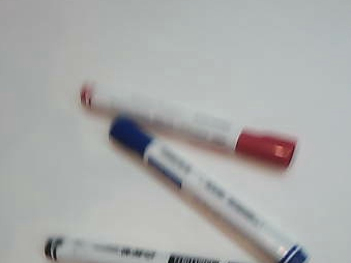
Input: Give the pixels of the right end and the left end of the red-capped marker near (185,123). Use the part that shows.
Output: (292,155) and (80,91)
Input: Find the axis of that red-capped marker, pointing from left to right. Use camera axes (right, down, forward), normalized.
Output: (0.89, 0.28, -0.37)
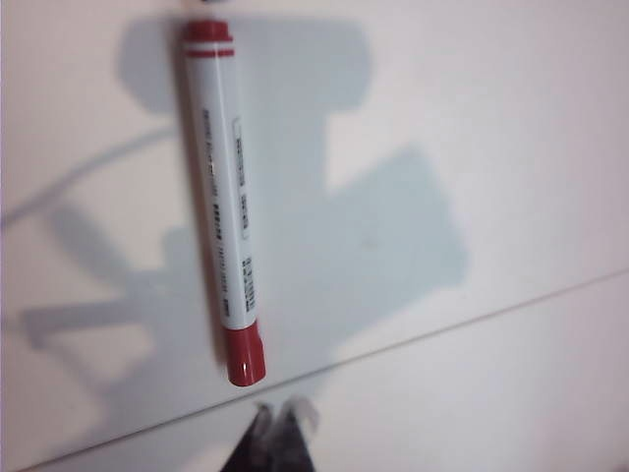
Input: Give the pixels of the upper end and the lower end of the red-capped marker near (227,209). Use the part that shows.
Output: (206,20) and (246,386)
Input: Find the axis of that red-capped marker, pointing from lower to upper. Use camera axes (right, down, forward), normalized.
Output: (-0.01, -0.88, -0.47)
